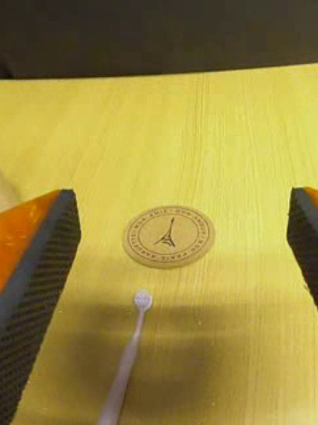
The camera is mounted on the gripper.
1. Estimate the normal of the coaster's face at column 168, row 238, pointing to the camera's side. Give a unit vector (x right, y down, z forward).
(-0.17, -0.61, -0.77)
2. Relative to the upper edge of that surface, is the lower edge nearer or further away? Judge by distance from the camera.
Nearer.
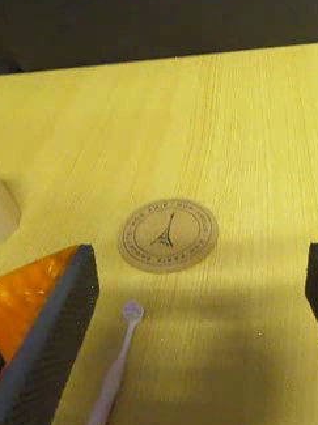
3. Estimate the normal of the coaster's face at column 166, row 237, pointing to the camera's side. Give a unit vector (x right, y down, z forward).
(-0.25, -0.62, -0.75)
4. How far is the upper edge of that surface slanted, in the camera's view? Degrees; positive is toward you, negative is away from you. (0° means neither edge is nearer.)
-35
